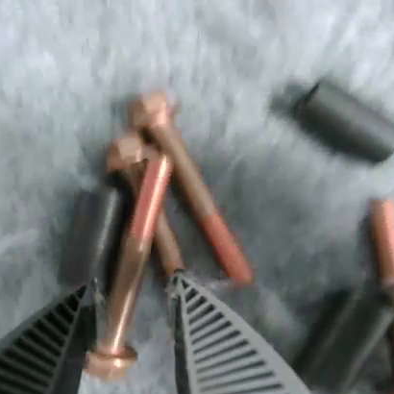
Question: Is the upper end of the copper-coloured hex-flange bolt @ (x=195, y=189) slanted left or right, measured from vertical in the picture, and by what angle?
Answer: Left by 28 deg

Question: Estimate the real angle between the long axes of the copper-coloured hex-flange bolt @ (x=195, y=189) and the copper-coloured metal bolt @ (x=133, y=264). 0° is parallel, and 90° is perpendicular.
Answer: 42 deg

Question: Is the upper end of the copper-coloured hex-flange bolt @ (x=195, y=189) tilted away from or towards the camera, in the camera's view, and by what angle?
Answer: Towards by 1 deg

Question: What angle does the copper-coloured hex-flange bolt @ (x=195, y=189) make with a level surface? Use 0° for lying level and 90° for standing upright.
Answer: 5 deg

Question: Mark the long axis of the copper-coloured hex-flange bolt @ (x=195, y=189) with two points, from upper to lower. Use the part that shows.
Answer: (x=145, y=93) and (x=245, y=284)

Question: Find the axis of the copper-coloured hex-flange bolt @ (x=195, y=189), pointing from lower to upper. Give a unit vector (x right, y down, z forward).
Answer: [-0.46, -0.88, -0.03]

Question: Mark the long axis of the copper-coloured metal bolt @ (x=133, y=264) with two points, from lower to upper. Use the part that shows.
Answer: (x=105, y=378) and (x=159, y=154)

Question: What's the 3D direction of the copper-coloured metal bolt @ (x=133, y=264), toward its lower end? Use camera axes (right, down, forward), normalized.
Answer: [-0.22, 0.97, -0.13]

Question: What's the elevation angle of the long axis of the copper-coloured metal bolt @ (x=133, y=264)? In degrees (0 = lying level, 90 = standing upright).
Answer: 4 deg

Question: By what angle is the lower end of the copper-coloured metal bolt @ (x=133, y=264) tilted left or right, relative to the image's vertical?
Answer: Left by 14 deg

